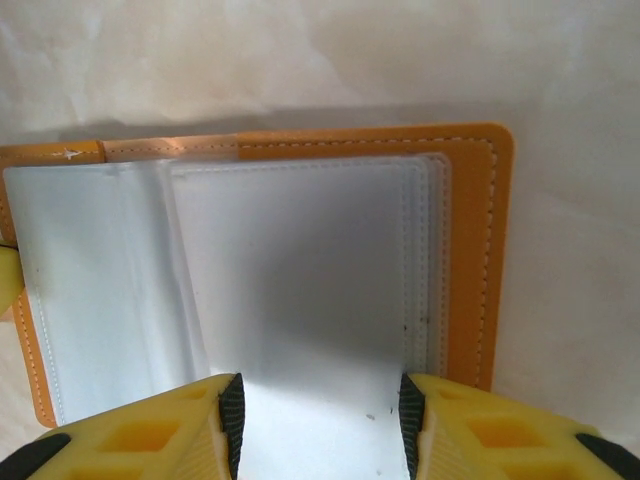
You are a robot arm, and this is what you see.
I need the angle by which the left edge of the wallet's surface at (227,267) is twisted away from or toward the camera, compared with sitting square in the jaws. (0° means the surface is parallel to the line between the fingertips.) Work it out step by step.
Normal (right, down, forward): [-0.32, 0.25, -0.91]
Line between the fingertips: [1.00, 0.00, 0.00]
Result: away by 19 degrees

